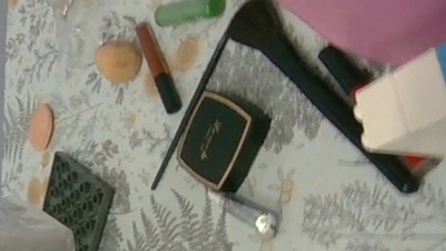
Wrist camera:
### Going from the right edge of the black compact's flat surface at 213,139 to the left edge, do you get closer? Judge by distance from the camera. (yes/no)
No.

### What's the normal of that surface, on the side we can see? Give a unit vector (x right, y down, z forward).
(-0.73, -0.11, -0.68)

